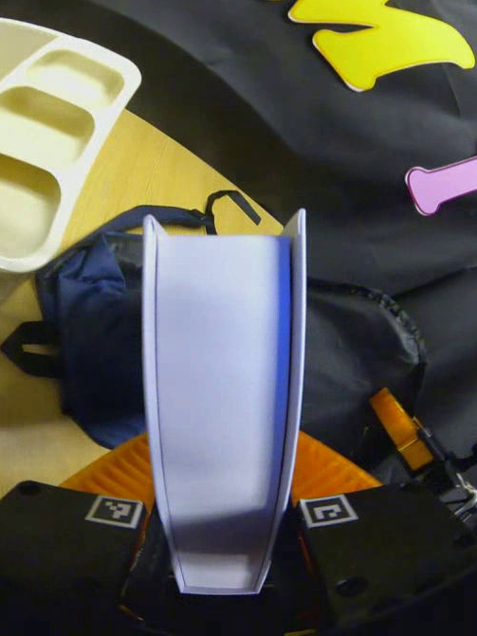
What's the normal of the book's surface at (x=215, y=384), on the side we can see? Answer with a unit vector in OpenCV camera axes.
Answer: (0.12, 0.04, -0.99)
